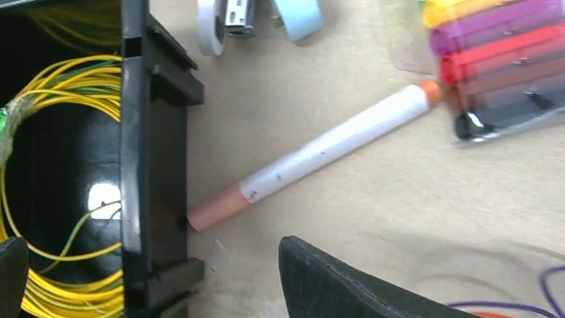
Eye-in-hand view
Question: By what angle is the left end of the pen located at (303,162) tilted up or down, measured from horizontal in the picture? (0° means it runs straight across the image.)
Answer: Down by 29°.

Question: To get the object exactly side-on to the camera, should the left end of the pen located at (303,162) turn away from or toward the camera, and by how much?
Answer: 0°.

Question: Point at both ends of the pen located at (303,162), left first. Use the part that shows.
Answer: (190,224) and (440,87)

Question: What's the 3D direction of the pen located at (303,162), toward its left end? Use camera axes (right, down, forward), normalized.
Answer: (-0.87, 0.49, 0.03)

